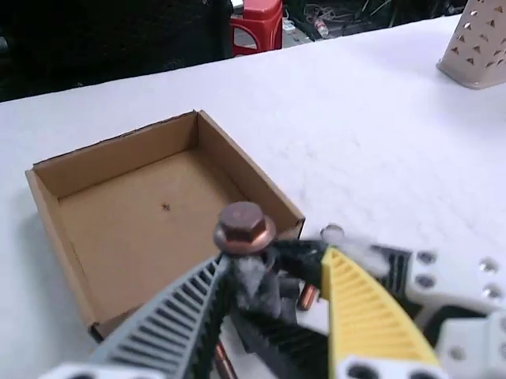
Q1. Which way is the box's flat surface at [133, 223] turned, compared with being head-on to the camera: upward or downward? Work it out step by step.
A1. Normal (right, down, forward): x=0.04, y=-0.65, z=-0.76
Result: Up.

